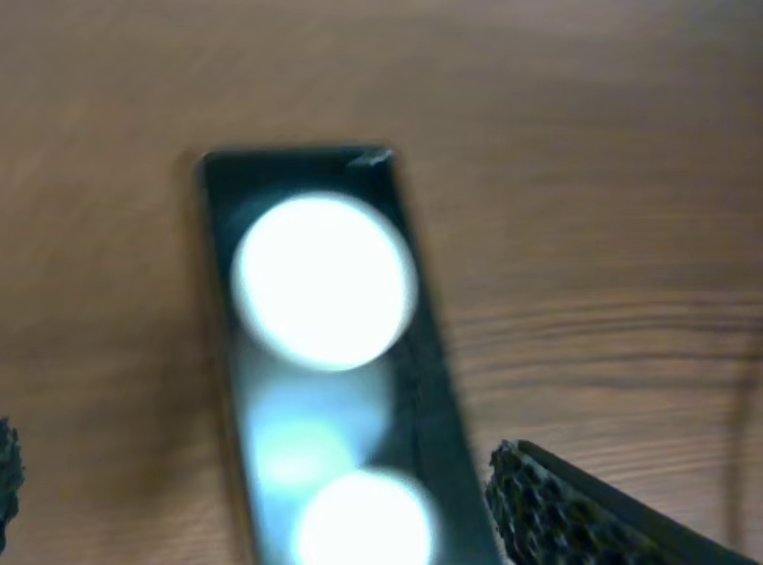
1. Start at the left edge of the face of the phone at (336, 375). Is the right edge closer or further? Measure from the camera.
further
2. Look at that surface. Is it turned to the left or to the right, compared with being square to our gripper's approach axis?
right
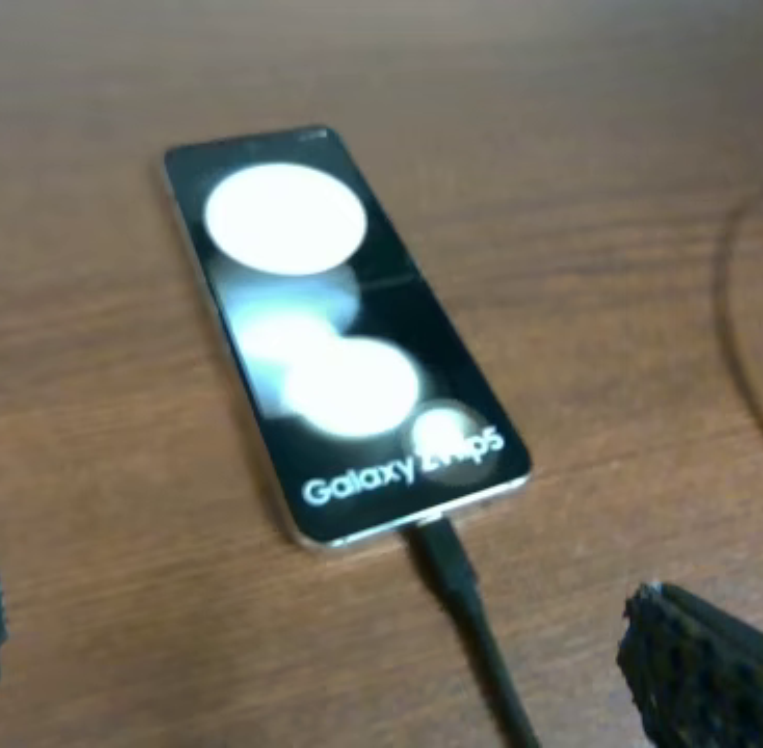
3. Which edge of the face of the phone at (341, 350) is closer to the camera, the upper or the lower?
lower
